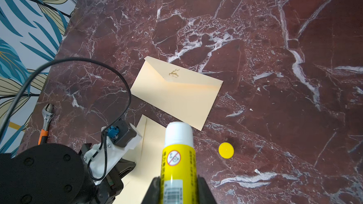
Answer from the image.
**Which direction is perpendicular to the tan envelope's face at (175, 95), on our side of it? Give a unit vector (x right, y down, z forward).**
[-0.33, -0.28, -0.90]

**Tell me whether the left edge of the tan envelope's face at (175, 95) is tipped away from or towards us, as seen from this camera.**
Away from us

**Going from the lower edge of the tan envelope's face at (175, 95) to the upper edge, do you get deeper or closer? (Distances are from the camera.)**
Deeper

